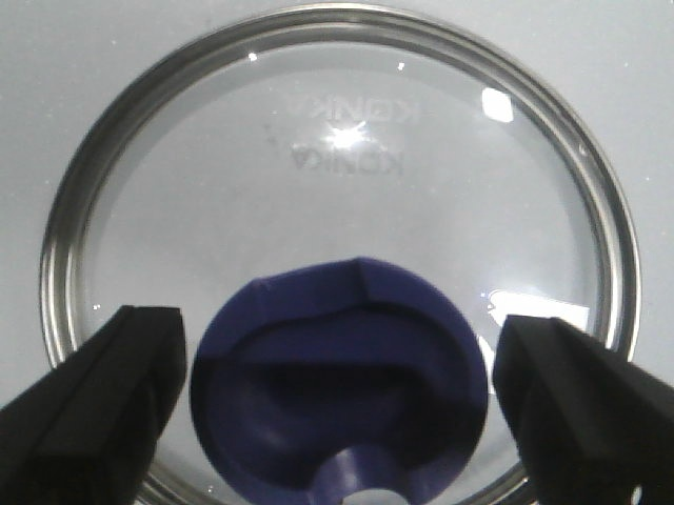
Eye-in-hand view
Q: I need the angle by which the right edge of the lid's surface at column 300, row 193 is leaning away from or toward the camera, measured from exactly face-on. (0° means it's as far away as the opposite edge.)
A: Toward the camera by 5°
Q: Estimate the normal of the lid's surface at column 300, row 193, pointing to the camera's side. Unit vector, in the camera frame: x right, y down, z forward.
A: [-0.02, 0.23, -0.97]
